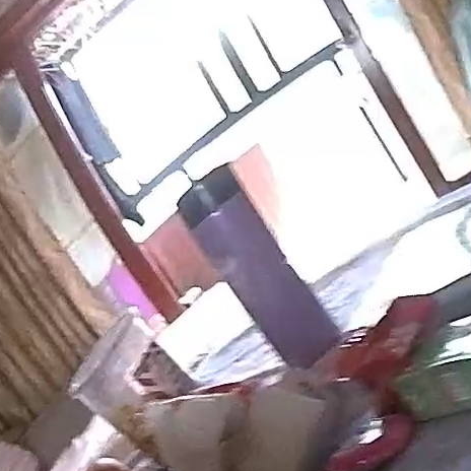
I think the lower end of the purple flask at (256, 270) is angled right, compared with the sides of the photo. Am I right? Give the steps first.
Ends: lower (321, 357); upper (197, 180)
Result: Yes.
